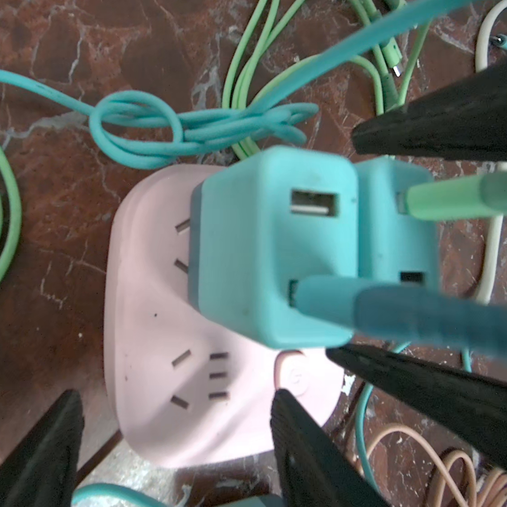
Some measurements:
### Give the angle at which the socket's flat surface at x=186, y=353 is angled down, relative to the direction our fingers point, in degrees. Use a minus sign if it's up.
-29

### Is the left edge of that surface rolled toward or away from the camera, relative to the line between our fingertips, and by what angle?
toward the camera by 19 deg

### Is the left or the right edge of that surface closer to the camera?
the left edge

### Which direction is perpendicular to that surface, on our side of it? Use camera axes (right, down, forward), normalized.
(0.56, 0.01, -0.83)

